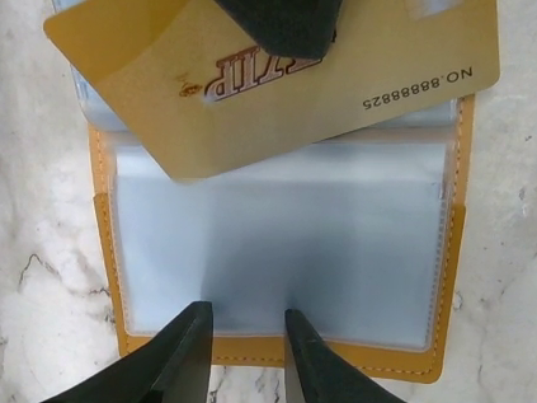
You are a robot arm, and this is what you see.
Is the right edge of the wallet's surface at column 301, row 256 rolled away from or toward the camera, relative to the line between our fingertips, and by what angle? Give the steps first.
Normal (right, down, forward): x=-0.16, y=0.26, z=-0.95
Line between the fingertips: x=1.00, y=0.00, z=0.00
Result: toward the camera by 9 deg

